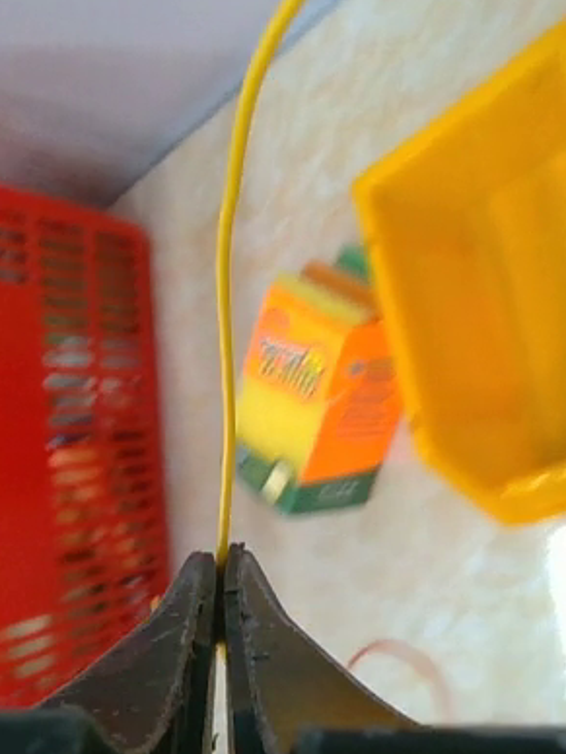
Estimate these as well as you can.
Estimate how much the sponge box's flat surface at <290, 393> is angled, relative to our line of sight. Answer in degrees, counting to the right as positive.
-47

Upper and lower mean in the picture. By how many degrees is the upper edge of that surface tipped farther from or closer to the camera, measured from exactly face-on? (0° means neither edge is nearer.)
1 degree closer to the camera

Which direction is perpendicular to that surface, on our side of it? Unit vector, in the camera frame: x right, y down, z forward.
[-0.74, 0.00, -0.67]

